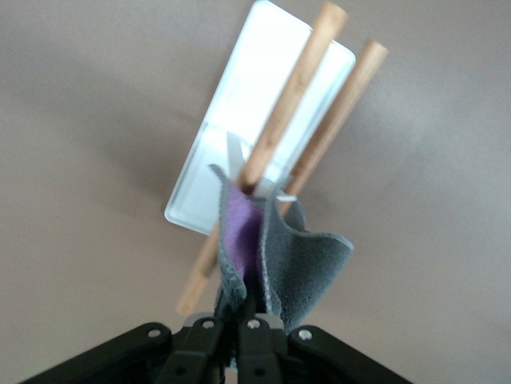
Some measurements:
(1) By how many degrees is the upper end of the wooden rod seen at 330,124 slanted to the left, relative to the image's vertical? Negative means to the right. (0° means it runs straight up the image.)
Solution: -32
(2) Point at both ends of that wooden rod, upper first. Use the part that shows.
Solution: 380,43 and 287,194
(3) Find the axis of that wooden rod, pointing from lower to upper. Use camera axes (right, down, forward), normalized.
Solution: [0.46, -0.81, -0.37]
